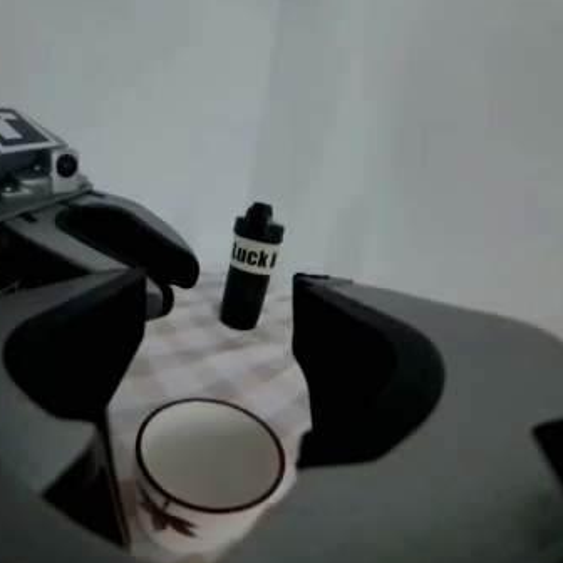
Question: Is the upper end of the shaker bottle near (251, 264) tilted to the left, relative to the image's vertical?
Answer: no

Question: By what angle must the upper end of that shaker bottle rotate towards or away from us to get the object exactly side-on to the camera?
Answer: turn it away from us by 20°

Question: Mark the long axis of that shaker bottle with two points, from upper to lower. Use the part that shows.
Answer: (265, 203) and (235, 329)

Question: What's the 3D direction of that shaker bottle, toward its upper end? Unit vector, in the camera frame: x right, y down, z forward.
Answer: x=0.24, y=-0.91, z=-0.35

